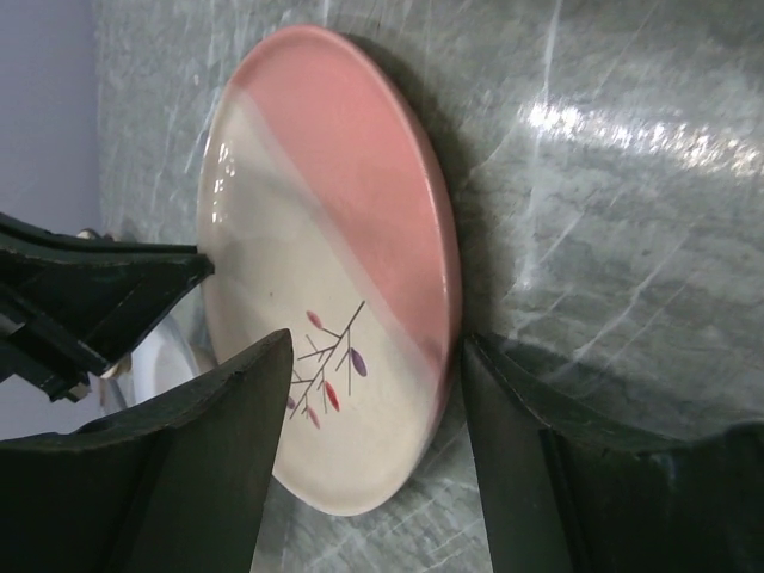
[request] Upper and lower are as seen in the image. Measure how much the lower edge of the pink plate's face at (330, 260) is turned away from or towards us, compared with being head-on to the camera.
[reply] 8° away
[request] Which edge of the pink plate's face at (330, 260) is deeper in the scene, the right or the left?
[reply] Left
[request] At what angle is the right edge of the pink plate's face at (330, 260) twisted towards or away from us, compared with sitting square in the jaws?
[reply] 49° towards
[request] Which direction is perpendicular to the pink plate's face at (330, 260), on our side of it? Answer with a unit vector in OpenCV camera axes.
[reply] x=-0.77, y=0.11, z=-0.63
